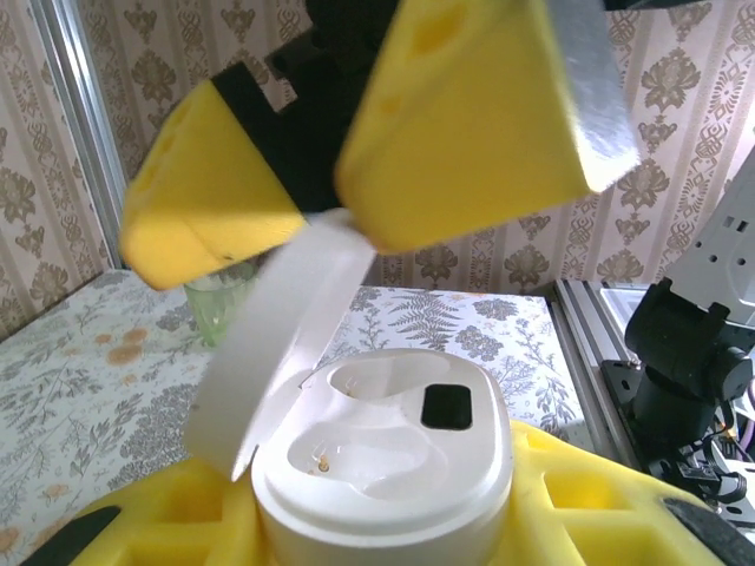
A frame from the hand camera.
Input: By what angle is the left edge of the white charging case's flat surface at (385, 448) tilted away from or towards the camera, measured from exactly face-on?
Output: away by 3°
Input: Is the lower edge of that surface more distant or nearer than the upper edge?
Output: nearer
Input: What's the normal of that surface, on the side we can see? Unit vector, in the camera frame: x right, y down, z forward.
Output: x=-0.04, y=-0.95, z=-0.32
